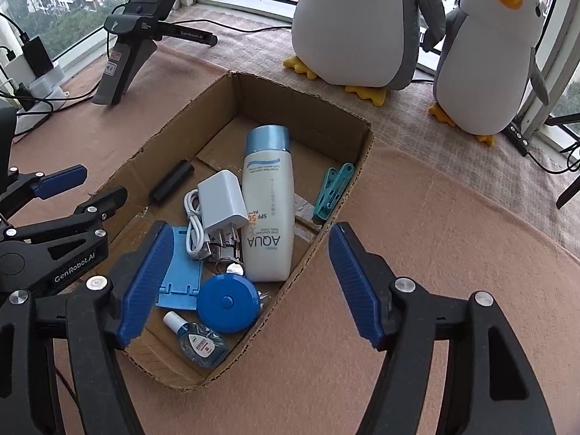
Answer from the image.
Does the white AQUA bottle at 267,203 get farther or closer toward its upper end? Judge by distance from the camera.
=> farther
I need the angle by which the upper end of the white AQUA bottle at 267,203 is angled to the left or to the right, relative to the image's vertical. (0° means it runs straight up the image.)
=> 0°
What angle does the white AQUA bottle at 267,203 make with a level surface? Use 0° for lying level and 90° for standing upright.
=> 9°
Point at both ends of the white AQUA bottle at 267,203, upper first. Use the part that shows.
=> 267,125 and 266,281
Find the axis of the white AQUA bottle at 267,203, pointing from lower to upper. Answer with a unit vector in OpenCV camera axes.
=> [-0.02, -0.96, 0.27]
